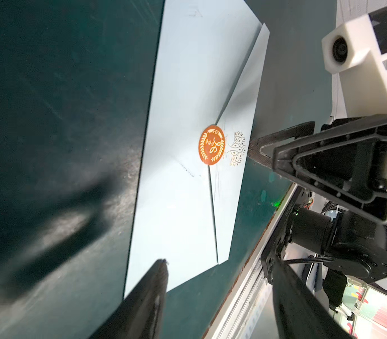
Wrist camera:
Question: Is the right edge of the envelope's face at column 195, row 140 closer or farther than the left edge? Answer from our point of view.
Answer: Farther.

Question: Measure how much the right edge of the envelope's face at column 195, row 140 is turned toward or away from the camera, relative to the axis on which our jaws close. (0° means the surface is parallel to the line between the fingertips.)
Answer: Away by 50°.

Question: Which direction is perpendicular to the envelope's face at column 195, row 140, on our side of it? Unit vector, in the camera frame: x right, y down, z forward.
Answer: (0.67, 0.22, -0.71)

